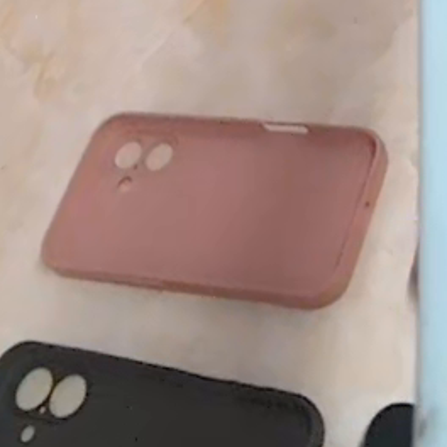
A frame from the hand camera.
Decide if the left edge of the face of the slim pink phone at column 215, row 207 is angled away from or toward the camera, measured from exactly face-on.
Away from the camera.
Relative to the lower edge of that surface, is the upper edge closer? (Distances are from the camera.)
No.
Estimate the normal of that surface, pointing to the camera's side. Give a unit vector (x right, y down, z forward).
(-0.44, -0.52, -0.73)
